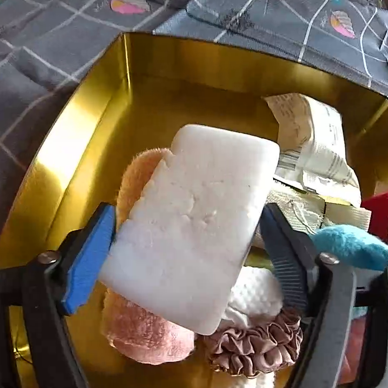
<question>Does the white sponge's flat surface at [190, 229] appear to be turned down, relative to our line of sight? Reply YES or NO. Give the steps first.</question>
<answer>Normal (right, down, forward): x=-0.12, y=-0.38, z=-0.92
Result: NO</answer>
